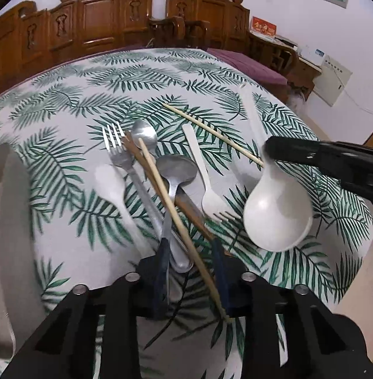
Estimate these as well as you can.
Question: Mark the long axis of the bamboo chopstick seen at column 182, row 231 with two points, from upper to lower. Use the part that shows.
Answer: column 139, row 138 and column 229, row 321

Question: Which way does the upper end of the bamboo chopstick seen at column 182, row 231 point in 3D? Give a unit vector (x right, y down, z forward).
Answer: x=-0.43, y=-0.83, z=0.35

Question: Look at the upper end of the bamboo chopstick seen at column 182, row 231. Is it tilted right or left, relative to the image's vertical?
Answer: Left

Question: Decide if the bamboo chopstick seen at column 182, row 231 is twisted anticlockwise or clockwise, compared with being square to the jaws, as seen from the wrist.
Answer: Anticlockwise

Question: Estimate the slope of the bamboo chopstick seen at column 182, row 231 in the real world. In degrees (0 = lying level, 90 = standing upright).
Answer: 6 deg

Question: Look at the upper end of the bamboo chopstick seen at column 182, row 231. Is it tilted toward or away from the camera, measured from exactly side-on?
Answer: Away

